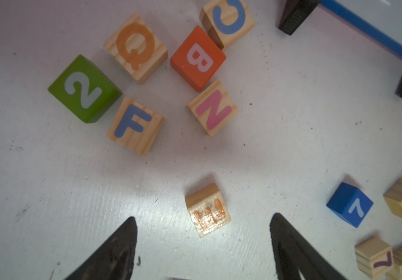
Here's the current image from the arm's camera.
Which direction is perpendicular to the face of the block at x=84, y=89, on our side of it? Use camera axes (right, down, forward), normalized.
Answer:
[0.17, 0.15, -0.97]
